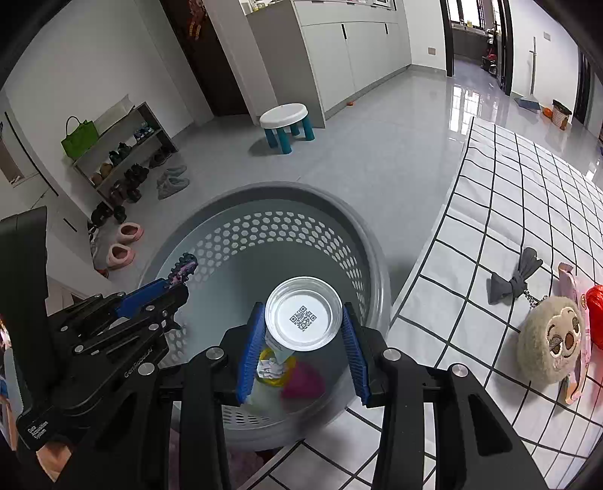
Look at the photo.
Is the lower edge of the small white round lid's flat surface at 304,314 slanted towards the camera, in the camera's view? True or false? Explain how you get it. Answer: Normal (right, down, forward): [-0.04, -0.48, -0.88]
Result: True.
